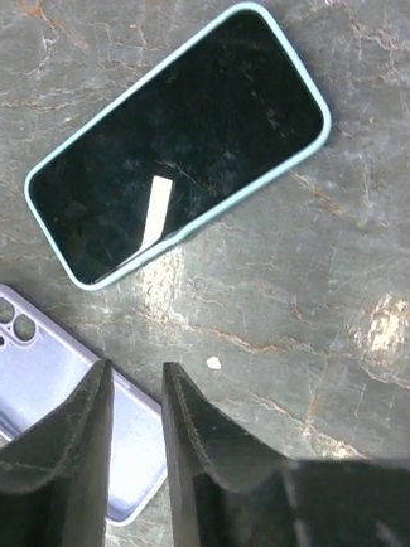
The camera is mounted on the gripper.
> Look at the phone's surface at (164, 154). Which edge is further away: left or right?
The left edge.
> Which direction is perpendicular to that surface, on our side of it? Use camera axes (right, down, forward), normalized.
(-0.23, 0.09, -0.97)
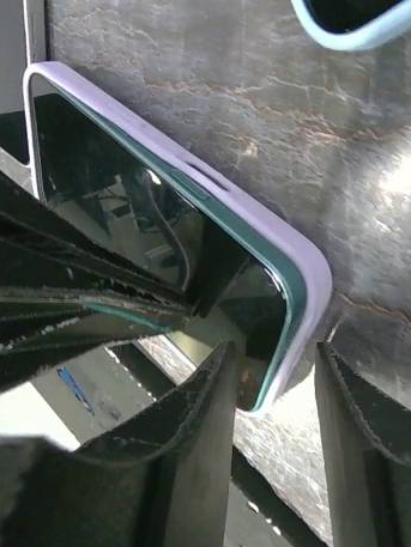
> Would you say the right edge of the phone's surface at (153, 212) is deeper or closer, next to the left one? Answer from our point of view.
Closer.
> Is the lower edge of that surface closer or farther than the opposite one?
Farther.
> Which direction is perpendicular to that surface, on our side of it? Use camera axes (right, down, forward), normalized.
(-0.75, 0.34, -0.57)
